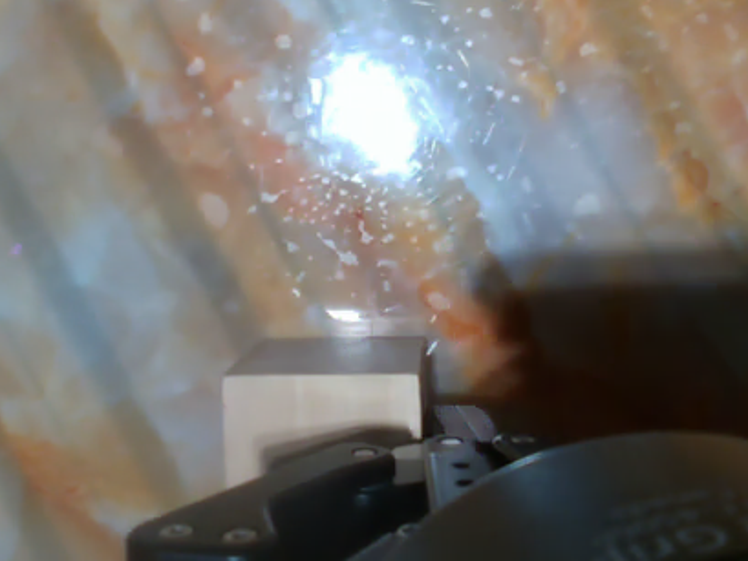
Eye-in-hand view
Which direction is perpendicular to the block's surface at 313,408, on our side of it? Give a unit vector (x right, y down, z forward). [-0.07, 0.04, -1.00]
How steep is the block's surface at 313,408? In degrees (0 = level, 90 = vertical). 4 deg.
